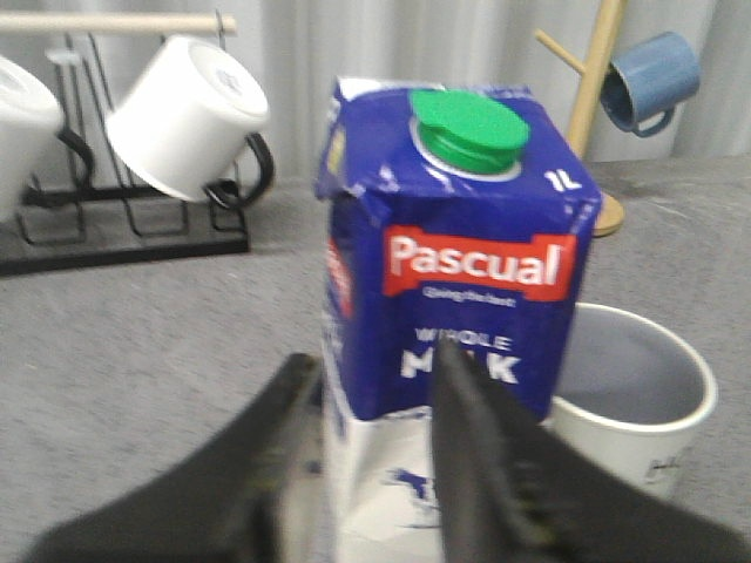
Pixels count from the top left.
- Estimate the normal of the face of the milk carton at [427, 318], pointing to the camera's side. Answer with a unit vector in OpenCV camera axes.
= x=0.05, y=0.50, z=-0.86
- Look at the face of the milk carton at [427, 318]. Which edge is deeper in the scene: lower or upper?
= Lower.
